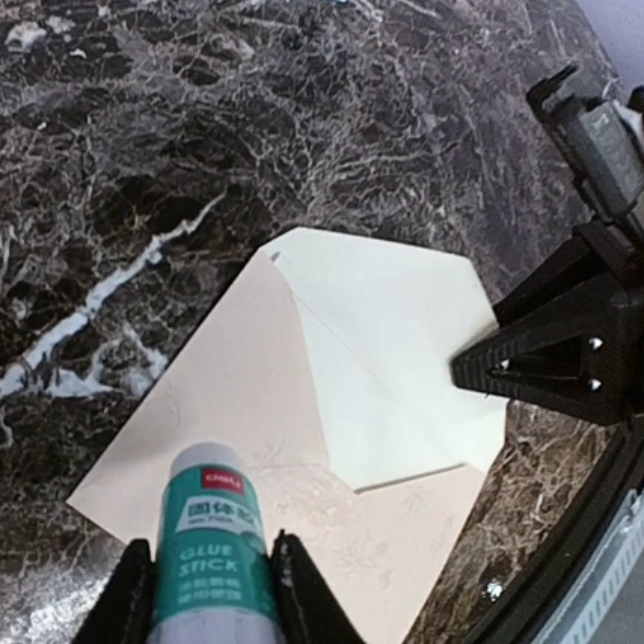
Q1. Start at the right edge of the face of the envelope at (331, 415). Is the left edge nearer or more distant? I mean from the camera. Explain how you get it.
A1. Normal (right, down, forward): [0.56, -0.14, -0.81]
Result: nearer

